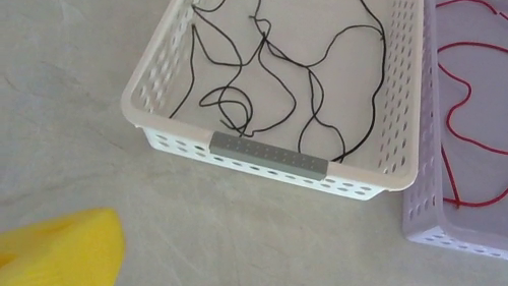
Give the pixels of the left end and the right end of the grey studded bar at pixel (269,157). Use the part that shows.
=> (210,140) and (327,172)
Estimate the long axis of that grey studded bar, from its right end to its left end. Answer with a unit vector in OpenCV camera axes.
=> (-0.96, -0.28, -0.01)
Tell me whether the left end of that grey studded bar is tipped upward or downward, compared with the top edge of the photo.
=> up
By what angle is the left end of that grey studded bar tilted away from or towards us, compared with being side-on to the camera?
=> towards by 3°
